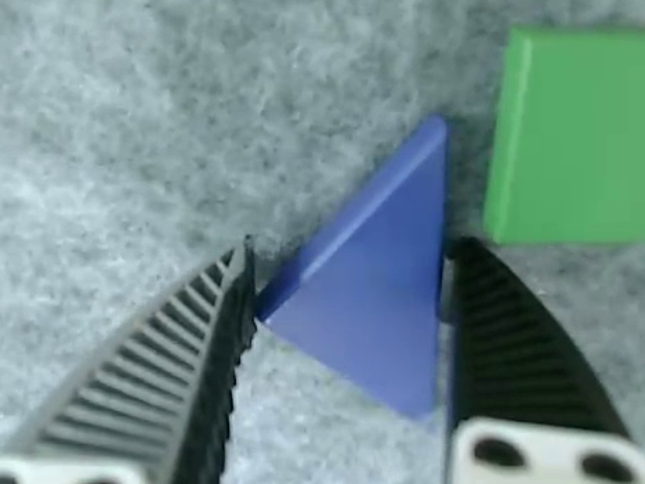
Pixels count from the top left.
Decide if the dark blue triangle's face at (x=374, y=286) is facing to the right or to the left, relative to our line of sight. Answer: to the right
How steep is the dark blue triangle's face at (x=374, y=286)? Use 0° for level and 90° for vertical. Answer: 6°
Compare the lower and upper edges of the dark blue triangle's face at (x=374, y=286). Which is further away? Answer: the lower edge
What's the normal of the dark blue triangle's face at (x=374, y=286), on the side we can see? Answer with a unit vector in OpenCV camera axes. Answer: (0.07, 0.53, -0.85)
